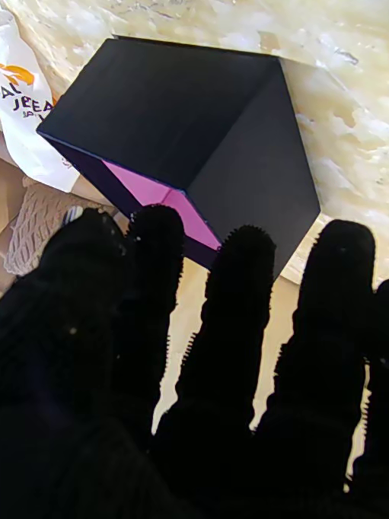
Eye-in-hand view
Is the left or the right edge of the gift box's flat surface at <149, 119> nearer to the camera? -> the right edge
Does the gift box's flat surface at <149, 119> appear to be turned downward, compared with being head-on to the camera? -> no
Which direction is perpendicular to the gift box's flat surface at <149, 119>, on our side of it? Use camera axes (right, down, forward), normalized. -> [-0.37, -0.44, -0.82]
